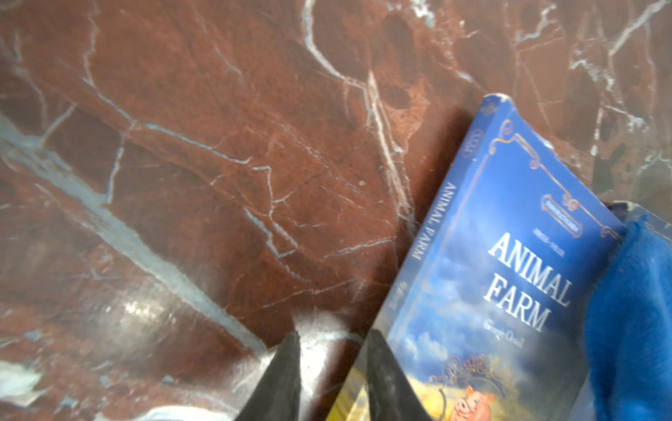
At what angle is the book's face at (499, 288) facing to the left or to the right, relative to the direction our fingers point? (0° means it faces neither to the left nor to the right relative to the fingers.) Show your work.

Normal (right, down, forward): x=0.31, y=0.12, z=-0.94
Fingers: x=-0.01, y=-0.46, z=0.89
Result: 18° to the right

